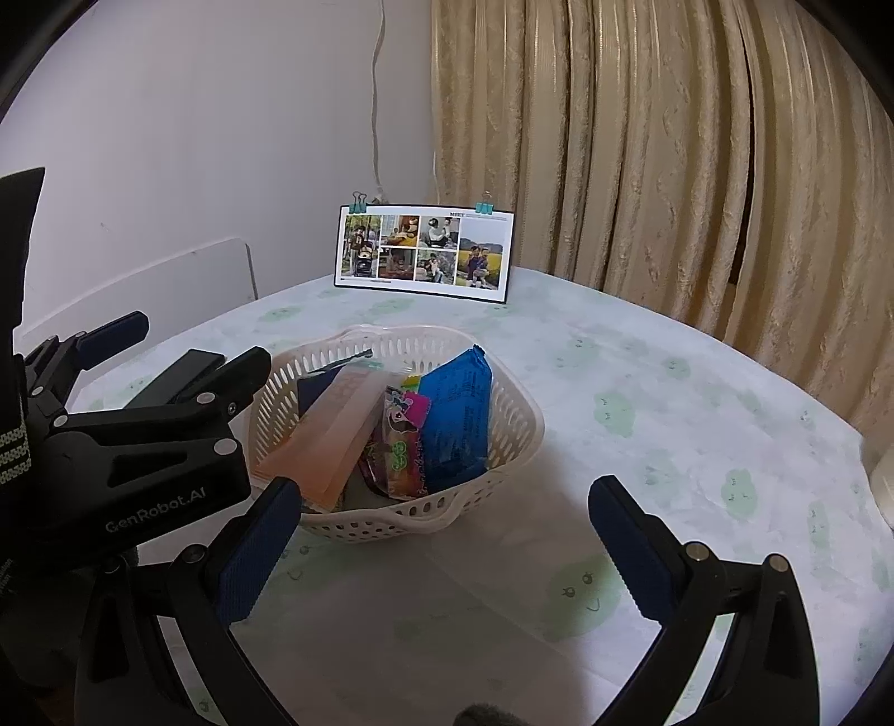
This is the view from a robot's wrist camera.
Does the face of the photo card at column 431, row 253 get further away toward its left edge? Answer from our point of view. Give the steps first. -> Normal (right, down, forward): (-0.21, 0.23, -0.95)
Result: Yes
